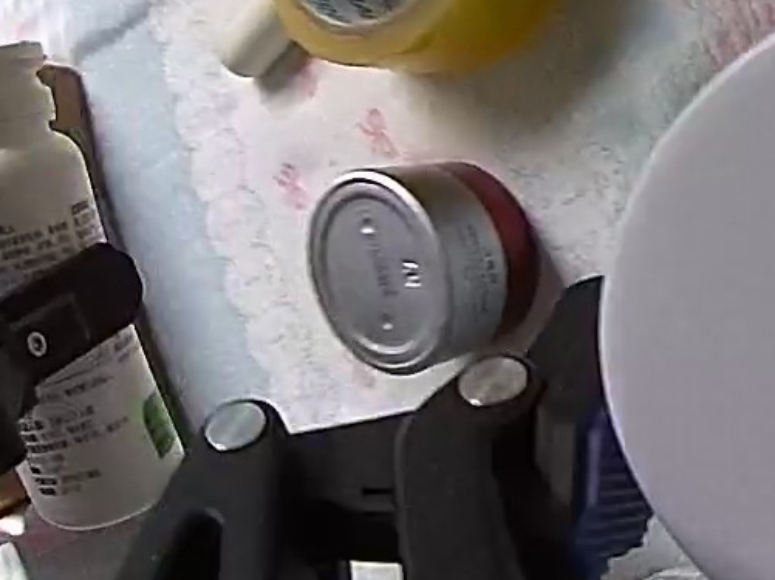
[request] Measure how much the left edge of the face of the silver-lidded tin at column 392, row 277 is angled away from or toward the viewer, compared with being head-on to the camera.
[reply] 42 degrees away
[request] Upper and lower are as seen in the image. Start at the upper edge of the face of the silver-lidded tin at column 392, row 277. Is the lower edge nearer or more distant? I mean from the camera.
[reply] more distant
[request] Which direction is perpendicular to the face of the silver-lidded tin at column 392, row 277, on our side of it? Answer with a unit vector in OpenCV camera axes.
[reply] [-0.66, 0.19, -0.73]
